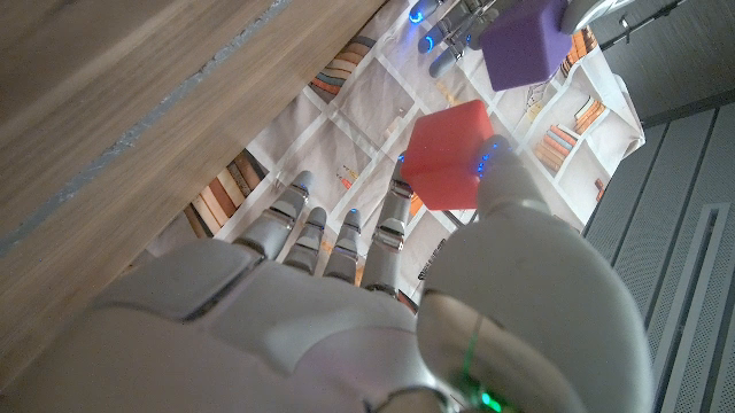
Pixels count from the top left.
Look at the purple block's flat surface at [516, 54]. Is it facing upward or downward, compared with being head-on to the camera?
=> downward
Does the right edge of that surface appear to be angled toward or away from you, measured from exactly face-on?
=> toward me
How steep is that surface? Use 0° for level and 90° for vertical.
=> 89 degrees
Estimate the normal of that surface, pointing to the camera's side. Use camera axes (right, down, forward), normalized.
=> x=-0.61, y=0.73, z=-0.32
